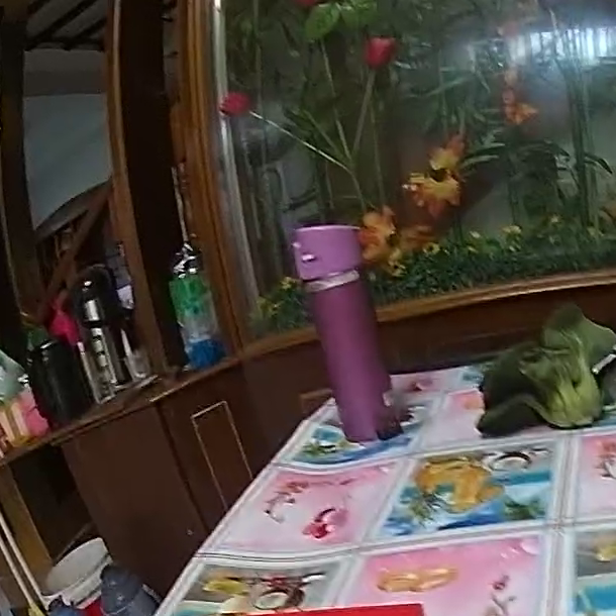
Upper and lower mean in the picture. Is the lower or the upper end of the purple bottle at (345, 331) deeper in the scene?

lower

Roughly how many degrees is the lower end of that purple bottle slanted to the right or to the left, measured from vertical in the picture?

13 degrees right

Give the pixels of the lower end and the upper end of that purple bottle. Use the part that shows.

(374, 441) and (322, 221)

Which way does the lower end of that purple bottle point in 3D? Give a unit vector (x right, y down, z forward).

[0.28, 0.95, 0.12]

